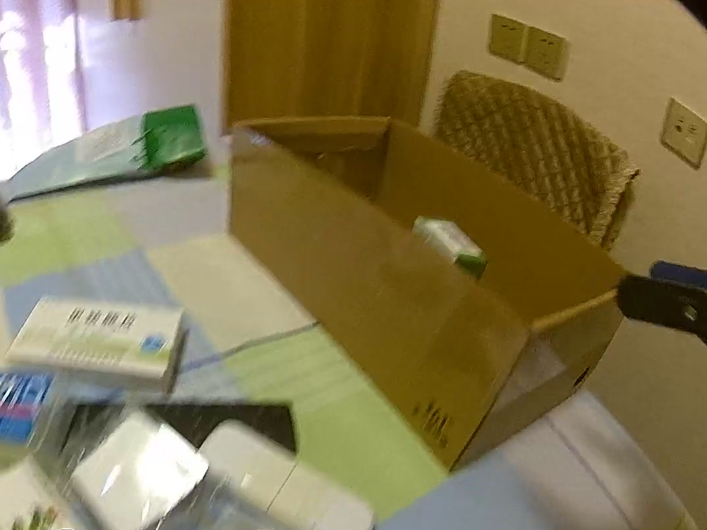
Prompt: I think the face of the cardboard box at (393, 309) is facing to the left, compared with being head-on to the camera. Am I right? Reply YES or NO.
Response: YES

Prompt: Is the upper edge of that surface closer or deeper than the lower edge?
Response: closer

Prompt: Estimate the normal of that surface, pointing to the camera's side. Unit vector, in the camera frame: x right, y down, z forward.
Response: [-0.77, 0.21, -0.61]

